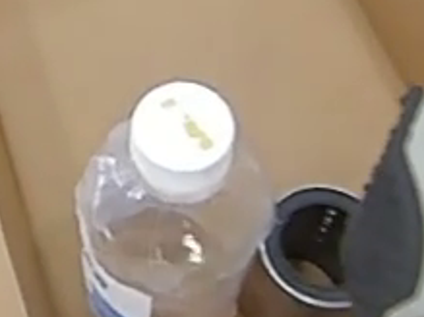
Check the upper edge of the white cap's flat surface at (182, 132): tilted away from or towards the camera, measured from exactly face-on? away
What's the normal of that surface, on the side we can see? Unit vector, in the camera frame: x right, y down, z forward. (0.01, -0.37, -0.93)
